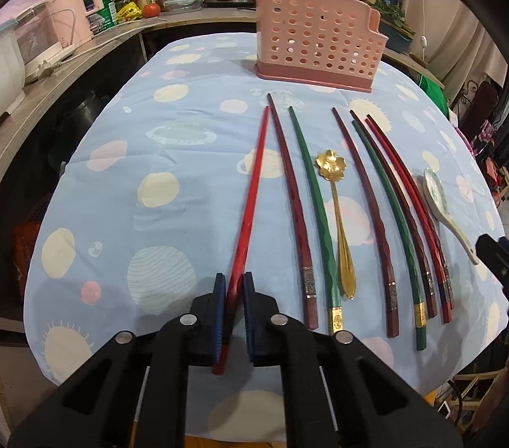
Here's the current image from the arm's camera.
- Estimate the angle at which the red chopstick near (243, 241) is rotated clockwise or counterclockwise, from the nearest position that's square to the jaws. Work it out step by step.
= Ends: upper (266, 106); lower (217, 374)
Axis, lower to upper (right, down, forward): [0.15, -0.89, 0.43]
Fingers: [-0.10, -0.27, 0.96]
Result: 14 degrees clockwise
